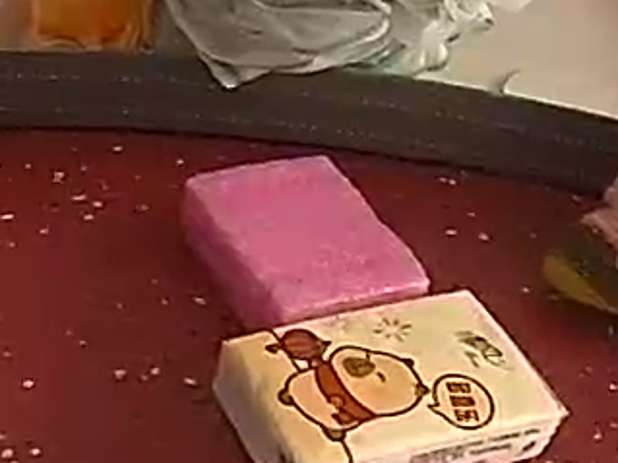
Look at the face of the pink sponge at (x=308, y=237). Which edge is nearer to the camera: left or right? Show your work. Normal (right, down, forward): x=0.18, y=-0.78, z=-0.60
Result: left
